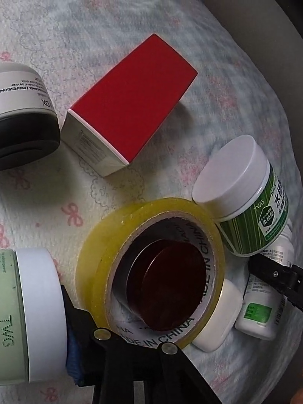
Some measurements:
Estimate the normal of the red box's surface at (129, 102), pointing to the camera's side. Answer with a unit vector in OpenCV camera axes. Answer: x=0.52, y=-0.04, z=-0.86
